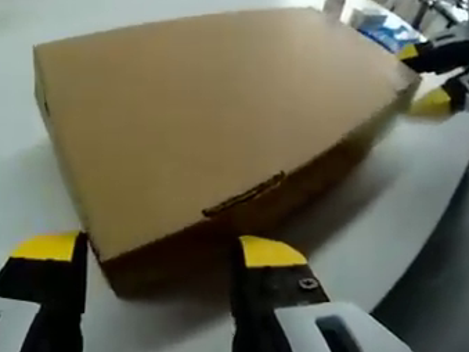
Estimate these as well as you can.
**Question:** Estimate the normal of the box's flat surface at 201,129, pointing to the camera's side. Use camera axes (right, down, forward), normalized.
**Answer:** x=0.24, y=-0.57, z=-0.79

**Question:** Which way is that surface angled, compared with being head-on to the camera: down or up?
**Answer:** Up

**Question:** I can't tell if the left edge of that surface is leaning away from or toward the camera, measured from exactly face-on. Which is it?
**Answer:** Toward

